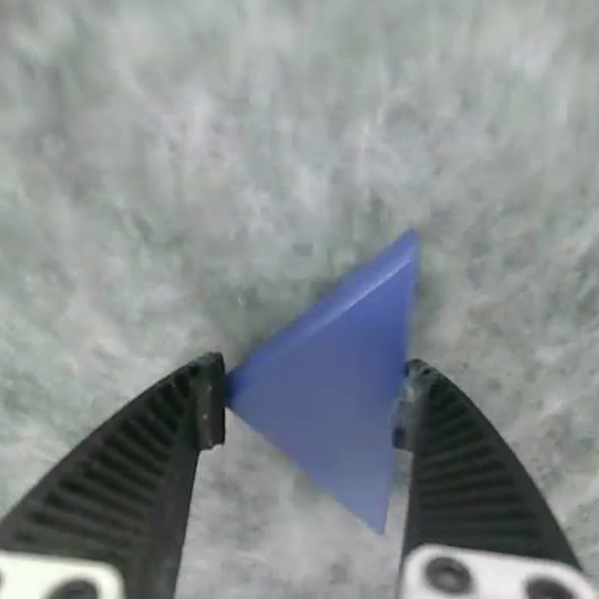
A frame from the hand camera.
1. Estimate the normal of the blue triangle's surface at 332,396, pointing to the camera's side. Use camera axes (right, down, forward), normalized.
(0.06, 0.47, -0.88)
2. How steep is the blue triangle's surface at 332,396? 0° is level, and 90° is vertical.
2 deg.
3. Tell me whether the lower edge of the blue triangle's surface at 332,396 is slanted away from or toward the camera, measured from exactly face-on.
Away.
